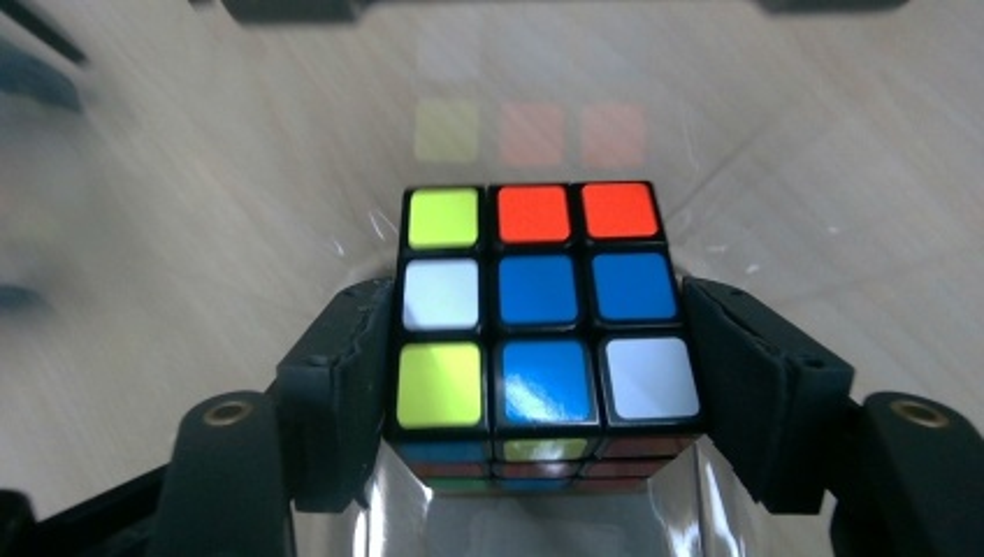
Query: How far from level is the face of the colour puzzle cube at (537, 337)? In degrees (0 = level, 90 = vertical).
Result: 16°.
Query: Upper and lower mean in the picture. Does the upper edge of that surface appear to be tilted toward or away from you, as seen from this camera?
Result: Away.
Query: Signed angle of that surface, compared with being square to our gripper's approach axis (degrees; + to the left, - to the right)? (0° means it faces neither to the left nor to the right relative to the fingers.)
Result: 3
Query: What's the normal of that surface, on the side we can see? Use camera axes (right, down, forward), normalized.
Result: (-0.03, -0.44, -0.90)
